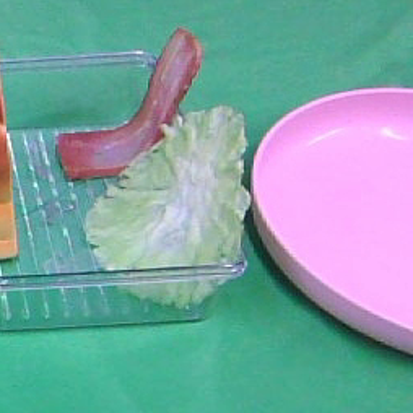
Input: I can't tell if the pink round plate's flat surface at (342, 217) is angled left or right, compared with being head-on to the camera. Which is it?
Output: right
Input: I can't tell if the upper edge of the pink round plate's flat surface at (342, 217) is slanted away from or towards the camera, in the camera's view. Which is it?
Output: away from the camera
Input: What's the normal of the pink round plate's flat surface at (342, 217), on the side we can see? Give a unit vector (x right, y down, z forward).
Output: [0.30, -0.69, -0.66]
